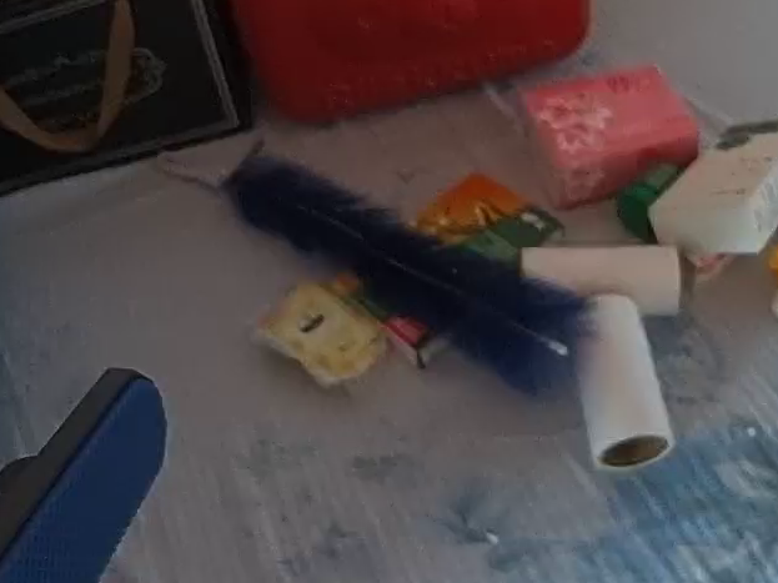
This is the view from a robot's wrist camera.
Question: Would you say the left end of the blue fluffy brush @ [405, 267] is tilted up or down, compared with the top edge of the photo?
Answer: up

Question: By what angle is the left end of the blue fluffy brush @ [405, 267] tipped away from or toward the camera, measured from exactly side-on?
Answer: 38° away

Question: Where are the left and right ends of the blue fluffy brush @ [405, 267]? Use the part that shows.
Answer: [235, 165] and [578, 363]

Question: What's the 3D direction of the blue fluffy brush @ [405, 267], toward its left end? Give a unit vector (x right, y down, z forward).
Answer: (-0.69, -0.43, 0.58)

